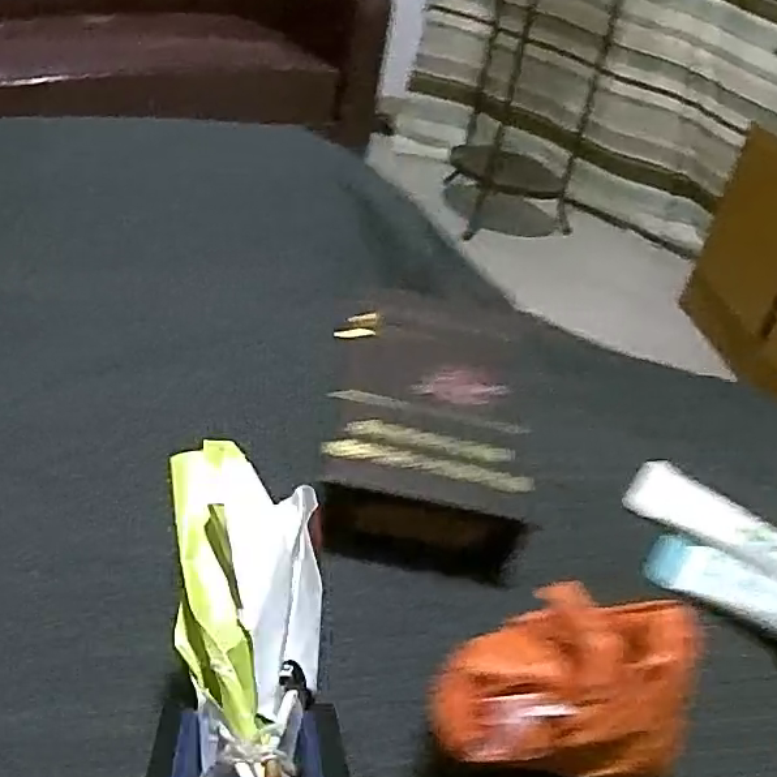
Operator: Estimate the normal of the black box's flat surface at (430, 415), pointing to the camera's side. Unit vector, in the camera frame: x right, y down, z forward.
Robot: [0.20, -0.74, -0.64]
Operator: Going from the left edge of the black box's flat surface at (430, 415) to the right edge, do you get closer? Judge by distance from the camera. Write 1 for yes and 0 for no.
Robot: 0
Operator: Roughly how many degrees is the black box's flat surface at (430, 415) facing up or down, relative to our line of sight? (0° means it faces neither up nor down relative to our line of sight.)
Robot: up by 48°
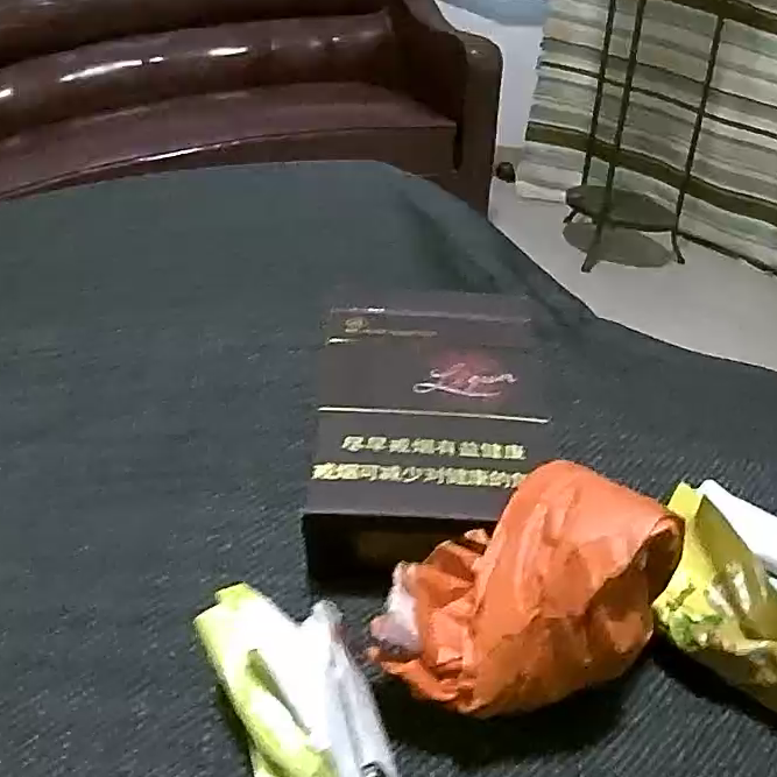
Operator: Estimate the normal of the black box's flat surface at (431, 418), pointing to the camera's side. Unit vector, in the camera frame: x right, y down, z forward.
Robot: [0.01, -0.78, -0.62]
